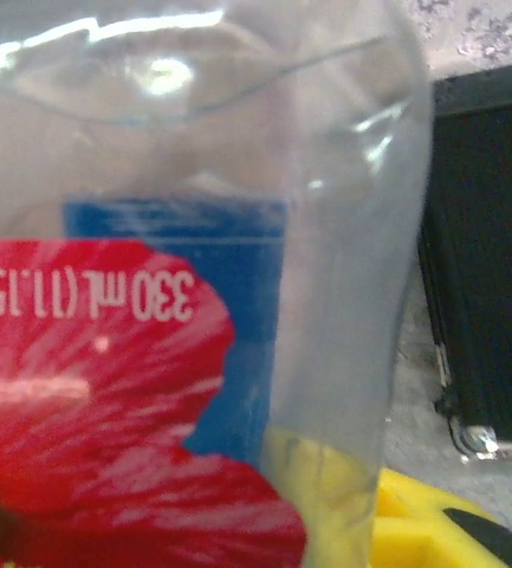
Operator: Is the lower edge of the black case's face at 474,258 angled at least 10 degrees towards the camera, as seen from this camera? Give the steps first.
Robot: Normal (right, down, forward): x=-0.16, y=-0.41, z=-0.90
Result: yes
